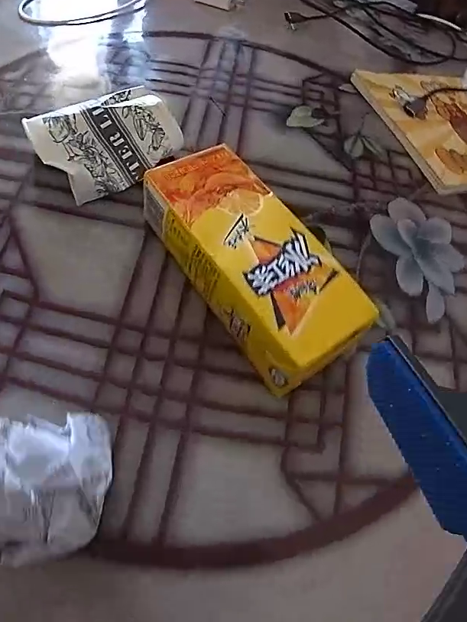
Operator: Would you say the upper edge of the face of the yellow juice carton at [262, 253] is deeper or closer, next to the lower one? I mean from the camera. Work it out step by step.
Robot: Normal (right, down, forward): [0.16, -0.50, -0.85]
Result: Deeper
